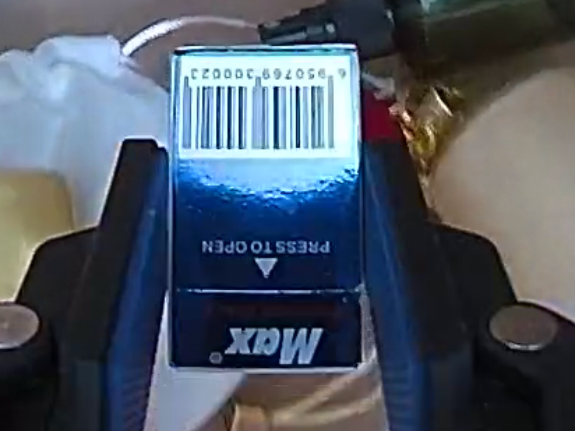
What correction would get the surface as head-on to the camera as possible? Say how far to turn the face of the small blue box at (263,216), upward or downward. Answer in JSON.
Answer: {"turn": "up", "degrees": 2}
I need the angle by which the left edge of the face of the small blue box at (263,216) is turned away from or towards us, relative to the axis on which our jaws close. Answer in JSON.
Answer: {"direction": "away", "degrees": 3}
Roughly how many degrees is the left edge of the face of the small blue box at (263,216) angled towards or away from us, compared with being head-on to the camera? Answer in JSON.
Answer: {"direction": "away", "degrees": 3}
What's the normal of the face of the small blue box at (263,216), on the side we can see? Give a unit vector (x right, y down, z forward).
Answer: x=-0.02, y=0.03, z=-1.00
